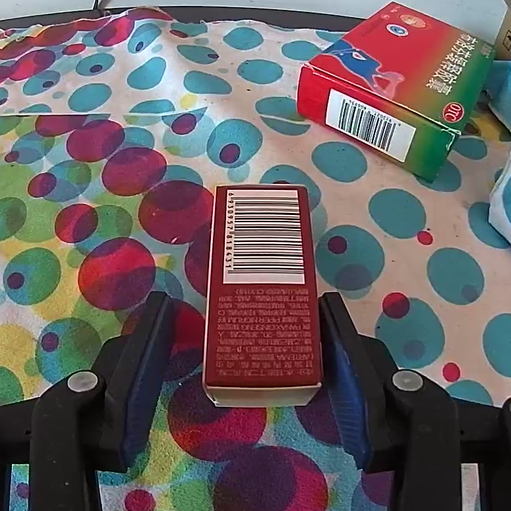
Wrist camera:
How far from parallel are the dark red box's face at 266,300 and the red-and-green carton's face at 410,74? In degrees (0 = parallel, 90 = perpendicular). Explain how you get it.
Normal (right, down, forward): (-0.02, -0.48, -0.88)
Other normal: (0.05, -0.49, -0.87)
Result: 4°

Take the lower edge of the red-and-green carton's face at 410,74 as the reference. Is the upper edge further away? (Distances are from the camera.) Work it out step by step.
Normal (right, down, forward): (0.05, -0.49, -0.87)
Result: Yes

